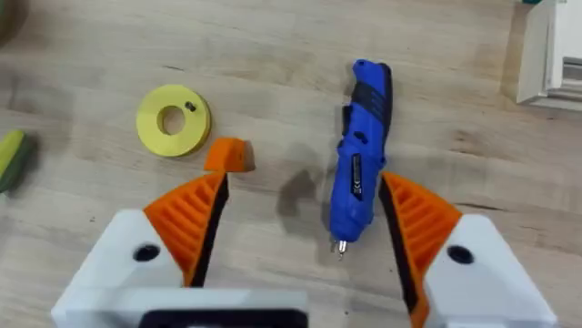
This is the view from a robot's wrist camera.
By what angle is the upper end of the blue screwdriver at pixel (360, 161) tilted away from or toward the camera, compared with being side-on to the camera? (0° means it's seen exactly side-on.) 8 degrees away
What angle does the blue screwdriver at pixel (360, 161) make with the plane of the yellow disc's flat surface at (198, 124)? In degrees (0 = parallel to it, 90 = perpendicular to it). 3 degrees
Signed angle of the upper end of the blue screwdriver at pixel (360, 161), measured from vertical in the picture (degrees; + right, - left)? 11
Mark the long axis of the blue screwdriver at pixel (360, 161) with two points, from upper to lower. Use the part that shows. (379, 61) and (341, 259)
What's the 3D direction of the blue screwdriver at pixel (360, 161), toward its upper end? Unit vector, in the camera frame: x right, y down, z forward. x=0.21, y=-0.98, z=0.08
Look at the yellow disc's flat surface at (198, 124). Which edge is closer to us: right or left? right
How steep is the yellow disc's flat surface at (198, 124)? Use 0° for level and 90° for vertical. 1 degree
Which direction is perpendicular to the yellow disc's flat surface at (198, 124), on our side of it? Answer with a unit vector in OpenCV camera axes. x=-0.11, y=-0.05, z=-0.99
